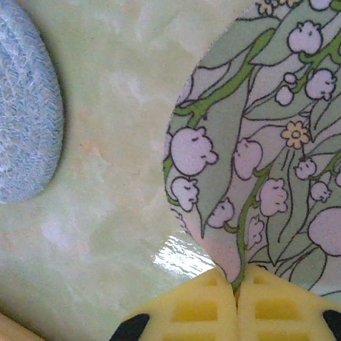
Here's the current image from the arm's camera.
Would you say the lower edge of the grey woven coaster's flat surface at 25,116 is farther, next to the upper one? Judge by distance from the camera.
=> Yes
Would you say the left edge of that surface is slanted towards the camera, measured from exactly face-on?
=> No
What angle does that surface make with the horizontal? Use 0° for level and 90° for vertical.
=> 1 degree
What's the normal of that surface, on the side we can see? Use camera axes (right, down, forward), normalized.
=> (-0.55, 0.23, -0.80)
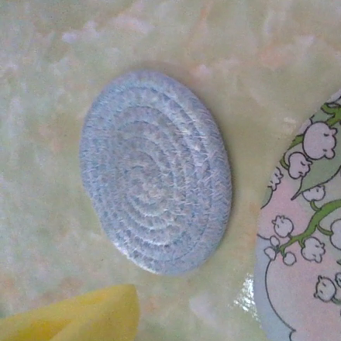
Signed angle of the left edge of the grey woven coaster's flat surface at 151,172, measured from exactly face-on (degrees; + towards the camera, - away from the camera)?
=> -50
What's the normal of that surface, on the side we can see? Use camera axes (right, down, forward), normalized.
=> (-0.72, 0.13, -0.68)
